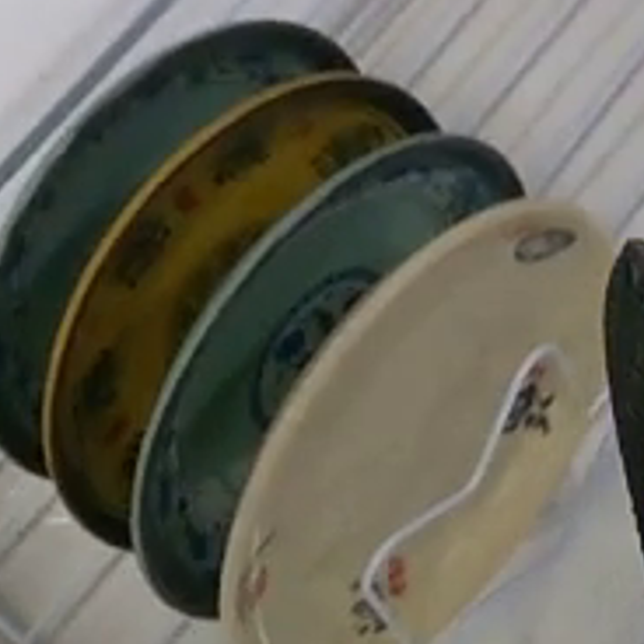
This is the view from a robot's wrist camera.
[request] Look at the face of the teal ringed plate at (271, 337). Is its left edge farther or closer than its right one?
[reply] Closer.
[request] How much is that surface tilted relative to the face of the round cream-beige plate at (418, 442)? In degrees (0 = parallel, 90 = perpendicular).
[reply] 3 deg.
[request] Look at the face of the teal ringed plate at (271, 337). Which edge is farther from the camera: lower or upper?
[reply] The lower edge.
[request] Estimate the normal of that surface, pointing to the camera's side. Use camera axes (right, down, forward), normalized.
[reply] x=0.67, y=0.45, z=-0.60
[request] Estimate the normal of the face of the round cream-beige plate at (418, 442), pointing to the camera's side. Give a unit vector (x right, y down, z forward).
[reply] x=0.69, y=0.48, z=-0.55
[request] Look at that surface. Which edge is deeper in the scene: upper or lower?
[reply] The lower edge.
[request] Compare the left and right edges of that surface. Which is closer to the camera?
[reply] The left edge.
